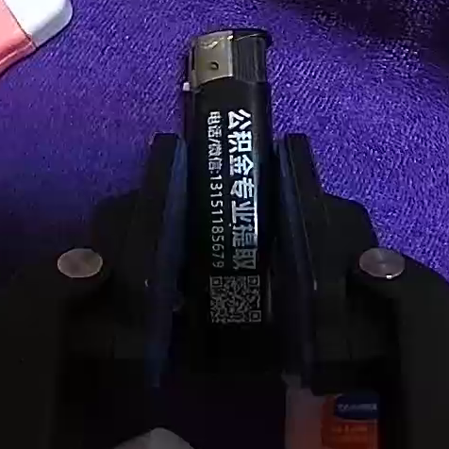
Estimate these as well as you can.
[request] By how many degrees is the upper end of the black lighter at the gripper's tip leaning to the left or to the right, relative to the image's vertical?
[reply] To the right by 1 degree
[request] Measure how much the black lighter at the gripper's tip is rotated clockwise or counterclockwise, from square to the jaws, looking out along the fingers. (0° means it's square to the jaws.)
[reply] Clockwise by 1 degree
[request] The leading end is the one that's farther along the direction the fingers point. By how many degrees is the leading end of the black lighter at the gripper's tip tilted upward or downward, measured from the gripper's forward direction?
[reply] Upward by 49 degrees
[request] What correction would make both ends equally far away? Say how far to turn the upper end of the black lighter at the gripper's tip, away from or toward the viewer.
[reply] Turn it toward the viewer by 8 degrees
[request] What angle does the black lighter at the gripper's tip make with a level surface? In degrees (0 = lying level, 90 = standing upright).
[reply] 0 degrees
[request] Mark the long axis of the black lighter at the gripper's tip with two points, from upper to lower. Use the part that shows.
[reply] 229,28 and 225,369
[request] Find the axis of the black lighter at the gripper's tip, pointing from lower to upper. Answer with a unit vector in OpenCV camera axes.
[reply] (0.01, -1.00, 0.09)
